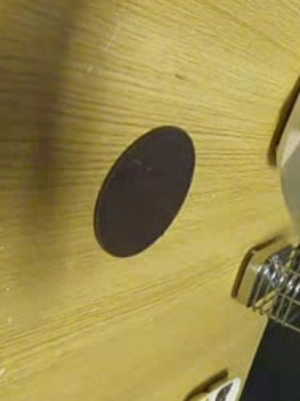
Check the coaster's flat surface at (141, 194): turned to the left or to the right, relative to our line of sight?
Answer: Right.
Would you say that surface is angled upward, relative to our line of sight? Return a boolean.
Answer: False
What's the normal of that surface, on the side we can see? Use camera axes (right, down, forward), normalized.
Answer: (0.73, 0.41, -0.55)
